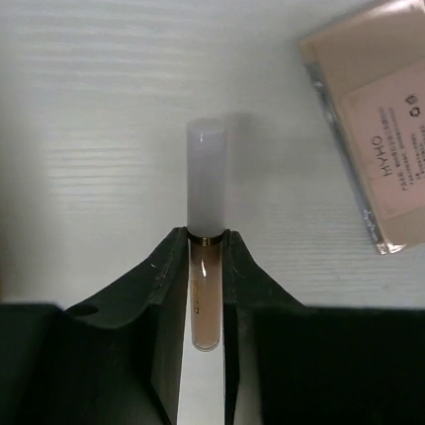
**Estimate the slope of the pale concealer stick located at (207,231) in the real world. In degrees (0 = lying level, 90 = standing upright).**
1°

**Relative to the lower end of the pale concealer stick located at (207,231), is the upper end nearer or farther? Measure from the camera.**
nearer

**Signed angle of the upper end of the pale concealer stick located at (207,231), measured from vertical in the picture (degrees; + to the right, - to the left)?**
1

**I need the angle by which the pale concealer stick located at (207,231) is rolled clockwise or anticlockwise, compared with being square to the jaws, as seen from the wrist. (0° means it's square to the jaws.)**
clockwise by 2°

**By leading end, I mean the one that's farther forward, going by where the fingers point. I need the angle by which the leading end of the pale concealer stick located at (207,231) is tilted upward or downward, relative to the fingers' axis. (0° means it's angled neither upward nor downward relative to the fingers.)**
up by 67°

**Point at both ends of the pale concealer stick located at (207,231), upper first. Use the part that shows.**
(209,119) and (205,350)

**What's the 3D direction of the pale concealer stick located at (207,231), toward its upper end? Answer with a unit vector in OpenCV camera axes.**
(0.02, -0.86, -0.51)

